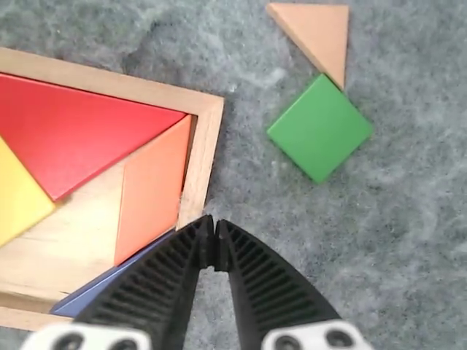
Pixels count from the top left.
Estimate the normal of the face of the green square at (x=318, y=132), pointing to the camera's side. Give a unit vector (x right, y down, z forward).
x=0.06, y=0.17, z=-0.98
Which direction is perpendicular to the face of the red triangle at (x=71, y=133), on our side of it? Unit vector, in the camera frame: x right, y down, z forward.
x=0.08, y=0.17, z=-0.98
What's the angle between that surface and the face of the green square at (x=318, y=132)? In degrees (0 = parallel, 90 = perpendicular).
2°.
